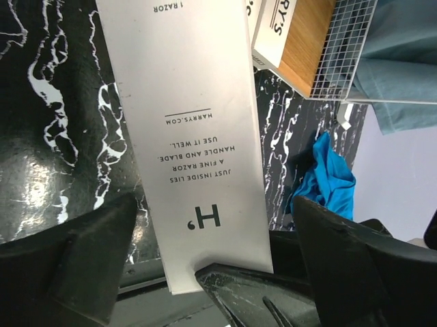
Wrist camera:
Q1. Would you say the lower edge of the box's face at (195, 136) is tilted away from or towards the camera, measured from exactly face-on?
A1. away

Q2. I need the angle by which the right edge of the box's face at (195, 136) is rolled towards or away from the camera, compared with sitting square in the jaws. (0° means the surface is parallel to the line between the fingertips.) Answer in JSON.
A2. {"direction": "away", "degrees": 2}

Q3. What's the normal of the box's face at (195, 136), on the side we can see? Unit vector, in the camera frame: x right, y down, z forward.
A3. x=0.03, y=0.33, z=-0.94

